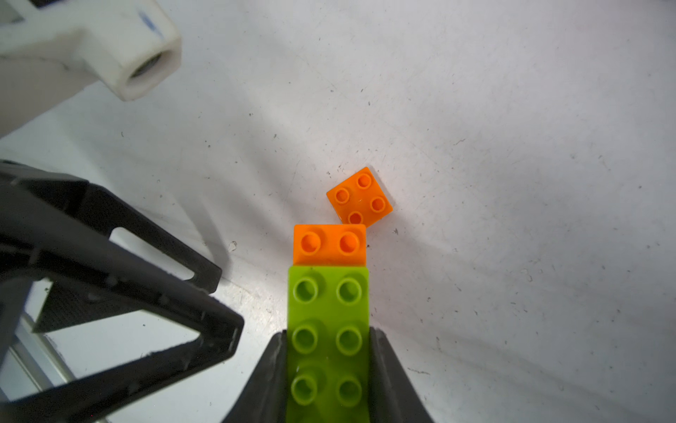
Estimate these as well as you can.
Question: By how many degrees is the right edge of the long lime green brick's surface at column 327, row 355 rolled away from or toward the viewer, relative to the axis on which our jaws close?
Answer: 0 degrees.

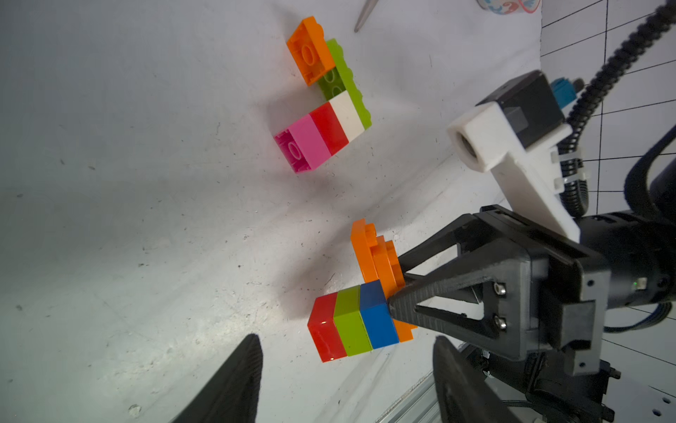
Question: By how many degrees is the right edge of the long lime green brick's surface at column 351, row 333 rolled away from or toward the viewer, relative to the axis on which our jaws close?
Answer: 1 degree toward the viewer.

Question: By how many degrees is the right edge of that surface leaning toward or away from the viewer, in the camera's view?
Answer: 0 degrees.

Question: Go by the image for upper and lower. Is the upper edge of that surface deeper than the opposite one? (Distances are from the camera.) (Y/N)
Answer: N

